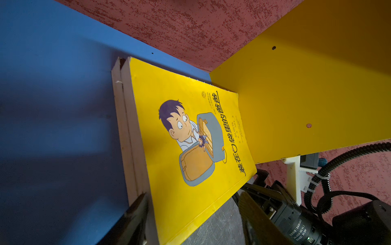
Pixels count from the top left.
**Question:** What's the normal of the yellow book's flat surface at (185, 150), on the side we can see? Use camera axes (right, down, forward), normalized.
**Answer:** [0.73, -0.32, -0.60]

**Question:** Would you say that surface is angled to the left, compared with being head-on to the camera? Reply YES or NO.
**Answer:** NO

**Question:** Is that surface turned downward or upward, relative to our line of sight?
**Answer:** up

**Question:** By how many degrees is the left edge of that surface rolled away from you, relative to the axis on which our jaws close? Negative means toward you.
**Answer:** -46

